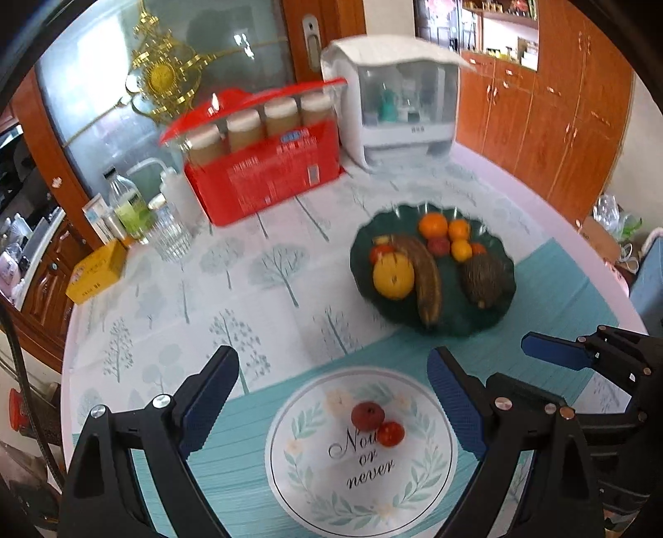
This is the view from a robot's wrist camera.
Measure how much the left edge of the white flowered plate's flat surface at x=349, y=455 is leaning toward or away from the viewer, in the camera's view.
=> Away by 2 deg.
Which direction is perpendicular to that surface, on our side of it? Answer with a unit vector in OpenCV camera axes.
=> (-0.10, -0.63, -0.77)
